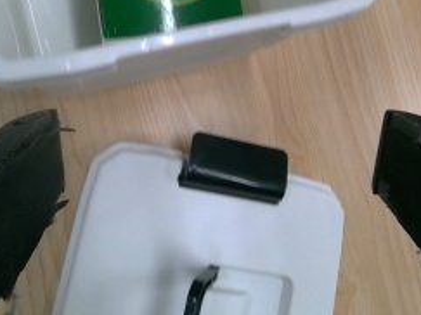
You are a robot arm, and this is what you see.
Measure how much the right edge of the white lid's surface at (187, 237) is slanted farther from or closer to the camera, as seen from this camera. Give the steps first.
Normal (right, down, forward): [0.26, 0.02, -0.96]
Result: Farther by 12 degrees
